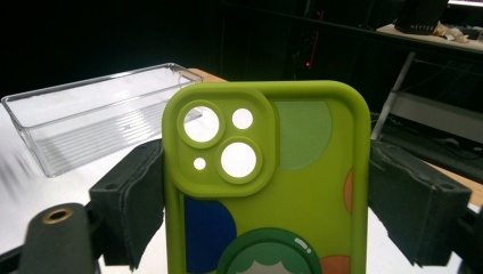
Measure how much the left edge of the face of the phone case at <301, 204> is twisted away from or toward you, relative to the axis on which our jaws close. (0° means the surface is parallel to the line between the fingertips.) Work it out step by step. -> Normal (right, down, forward): [-0.01, 0.06, -1.00]
Line between the fingertips: [1.00, 0.01, 0.01]
Result: Away from me by 1°
